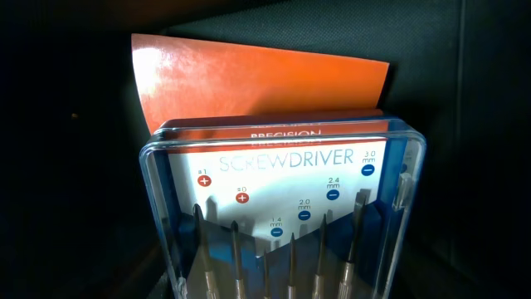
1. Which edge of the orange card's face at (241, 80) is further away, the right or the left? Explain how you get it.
Normal (right, down, forward): [-0.10, 0.33, -0.94]
Result: left
